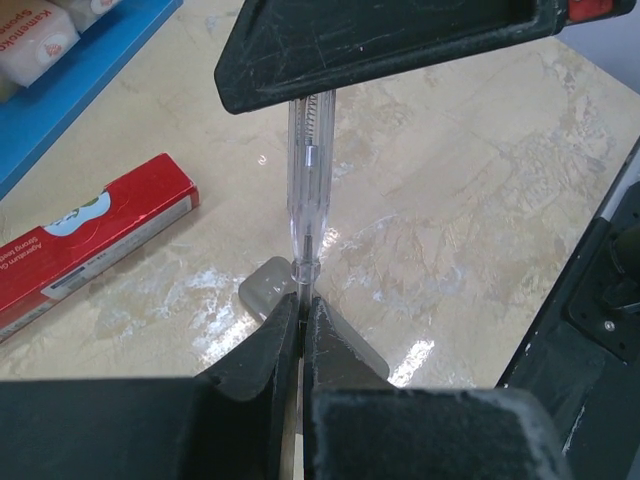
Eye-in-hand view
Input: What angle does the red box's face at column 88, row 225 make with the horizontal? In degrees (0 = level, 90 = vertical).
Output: 2 degrees.
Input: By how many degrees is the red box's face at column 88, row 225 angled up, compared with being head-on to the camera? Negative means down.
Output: 26
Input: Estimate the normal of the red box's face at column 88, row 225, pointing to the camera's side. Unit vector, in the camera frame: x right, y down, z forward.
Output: [0.16, -0.38, -0.91]
